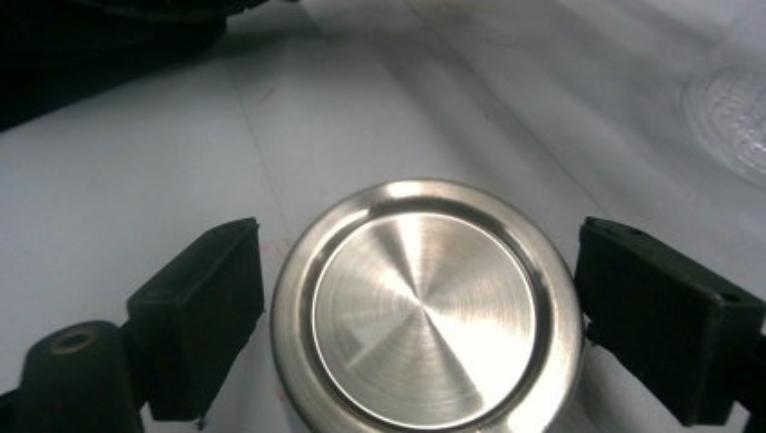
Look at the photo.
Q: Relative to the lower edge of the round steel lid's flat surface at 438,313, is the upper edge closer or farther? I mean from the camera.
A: farther
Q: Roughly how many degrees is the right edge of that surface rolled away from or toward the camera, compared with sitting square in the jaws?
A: 7° toward the camera
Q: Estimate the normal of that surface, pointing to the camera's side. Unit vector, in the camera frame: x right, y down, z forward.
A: x=-0.11, y=-0.51, z=-0.85
